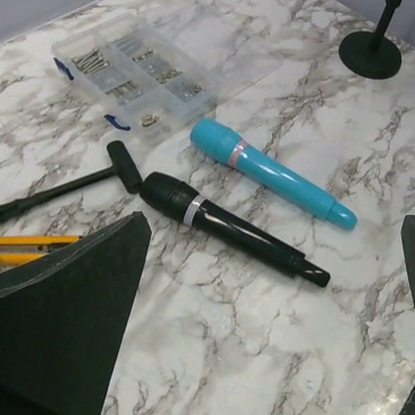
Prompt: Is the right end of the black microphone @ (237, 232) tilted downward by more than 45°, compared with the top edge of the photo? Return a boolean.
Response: False

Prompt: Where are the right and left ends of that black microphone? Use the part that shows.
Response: (329, 281) and (143, 182)

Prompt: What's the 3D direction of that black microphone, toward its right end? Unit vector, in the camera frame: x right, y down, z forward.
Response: (0.86, 0.47, -0.20)

